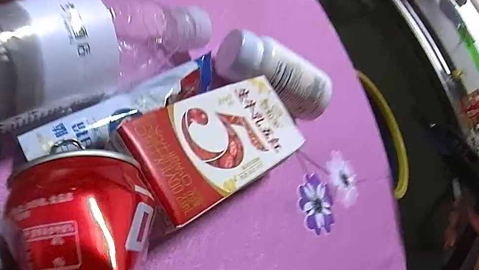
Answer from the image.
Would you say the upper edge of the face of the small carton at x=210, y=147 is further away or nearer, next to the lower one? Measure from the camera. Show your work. Normal (right, down, forward): [0.60, -0.42, -0.68]
Result: Further away.
